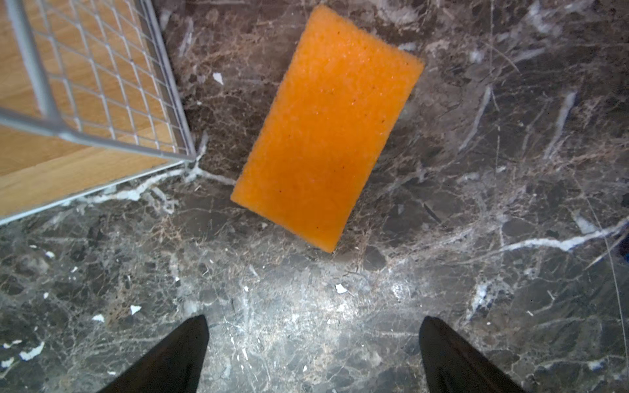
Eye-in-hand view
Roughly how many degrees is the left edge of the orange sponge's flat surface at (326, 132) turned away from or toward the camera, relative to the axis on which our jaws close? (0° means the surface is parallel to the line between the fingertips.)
Away by 2 deg
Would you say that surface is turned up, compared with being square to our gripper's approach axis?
Yes
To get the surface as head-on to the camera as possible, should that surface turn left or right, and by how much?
Turn it left by 3 deg
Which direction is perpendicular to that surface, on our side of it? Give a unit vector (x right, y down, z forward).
(0.00, 0.05, -1.00)
